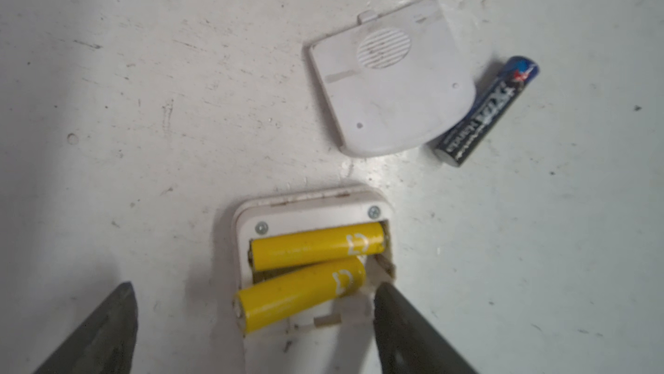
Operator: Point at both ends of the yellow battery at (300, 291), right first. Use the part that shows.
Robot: (365, 268) and (236, 315)
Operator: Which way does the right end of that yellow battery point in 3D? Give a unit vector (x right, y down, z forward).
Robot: [0.86, -0.26, 0.44]
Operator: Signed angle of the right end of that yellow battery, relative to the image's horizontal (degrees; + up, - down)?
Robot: 20
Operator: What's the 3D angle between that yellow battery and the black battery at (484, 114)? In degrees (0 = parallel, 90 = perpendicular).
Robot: 39 degrees.
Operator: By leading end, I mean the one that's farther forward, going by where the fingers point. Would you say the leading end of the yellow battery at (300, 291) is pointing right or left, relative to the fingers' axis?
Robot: Right.
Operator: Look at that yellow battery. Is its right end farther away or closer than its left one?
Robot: Farther away.
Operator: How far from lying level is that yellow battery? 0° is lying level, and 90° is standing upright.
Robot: 11 degrees.
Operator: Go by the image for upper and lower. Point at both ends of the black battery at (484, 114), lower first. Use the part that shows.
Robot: (444, 162) and (530, 59)
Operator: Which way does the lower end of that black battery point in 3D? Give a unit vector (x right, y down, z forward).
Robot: [-0.66, 0.75, -0.03]
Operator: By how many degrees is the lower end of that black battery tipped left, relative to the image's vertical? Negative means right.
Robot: 40
